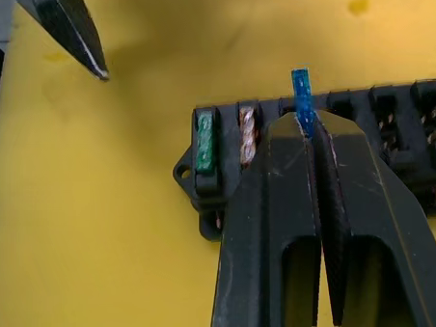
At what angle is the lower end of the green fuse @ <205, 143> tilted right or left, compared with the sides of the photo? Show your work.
Ends: lower <205, 175>; upper <205, 111>
Result: 0 deg
